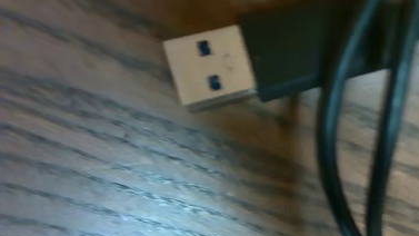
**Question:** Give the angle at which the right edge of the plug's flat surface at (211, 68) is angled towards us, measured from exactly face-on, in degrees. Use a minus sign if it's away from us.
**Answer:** 6

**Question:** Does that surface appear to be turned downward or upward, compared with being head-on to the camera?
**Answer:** downward

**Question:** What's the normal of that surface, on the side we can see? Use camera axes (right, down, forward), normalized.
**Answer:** x=-0.11, y=0.29, z=-0.95

